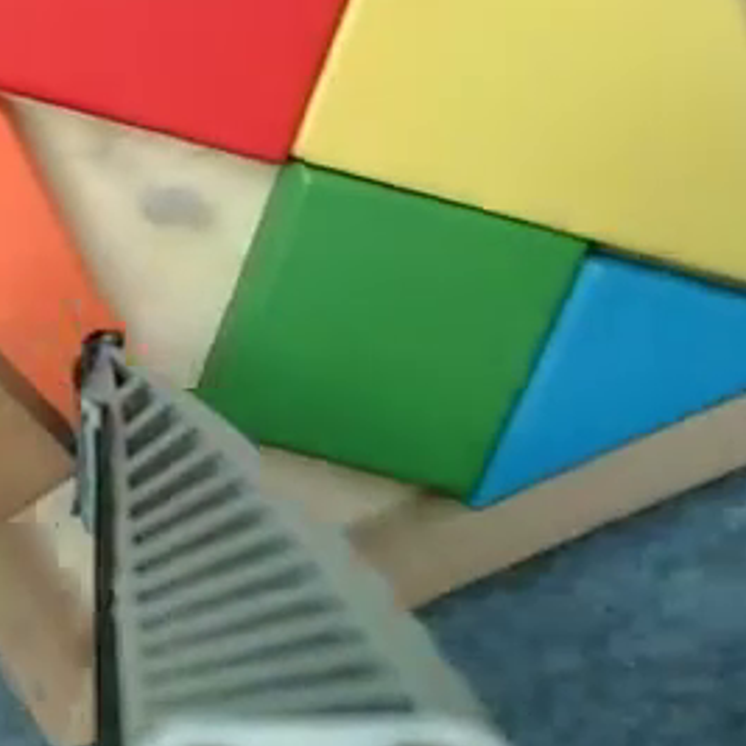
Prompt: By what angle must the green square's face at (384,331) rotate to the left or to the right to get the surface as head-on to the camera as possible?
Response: Turn it 18° to the left

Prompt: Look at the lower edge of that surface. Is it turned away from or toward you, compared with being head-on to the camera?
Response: Away from me

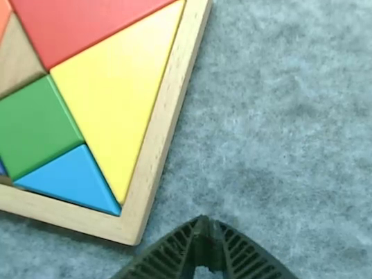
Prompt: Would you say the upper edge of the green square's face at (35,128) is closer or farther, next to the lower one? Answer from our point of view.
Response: Farther

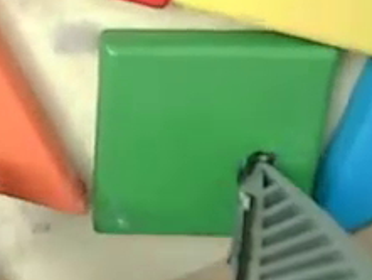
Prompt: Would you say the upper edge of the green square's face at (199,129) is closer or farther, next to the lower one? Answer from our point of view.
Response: Closer

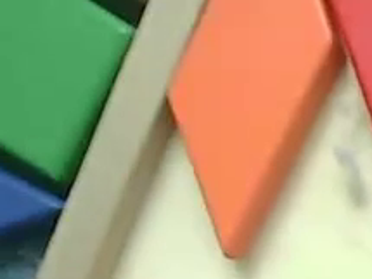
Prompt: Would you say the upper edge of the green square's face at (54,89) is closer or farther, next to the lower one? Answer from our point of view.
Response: Farther

